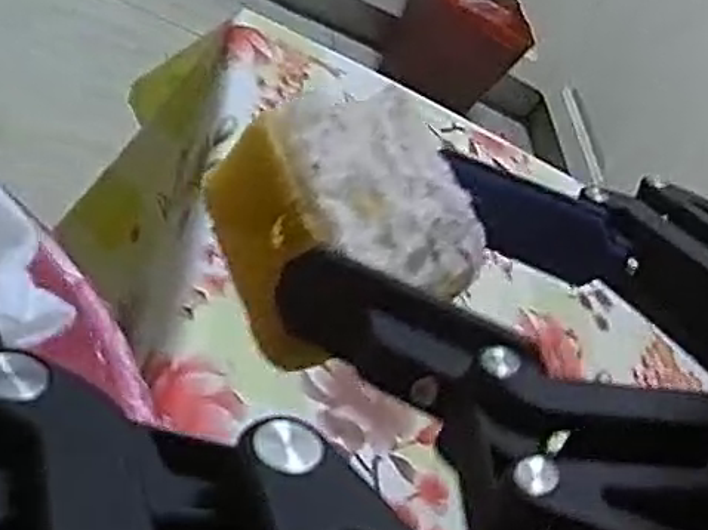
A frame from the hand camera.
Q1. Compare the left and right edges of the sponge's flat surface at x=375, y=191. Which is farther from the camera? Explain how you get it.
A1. Normal (right, down, forward): x=0.70, y=-0.43, z=-0.57
Result: The right edge

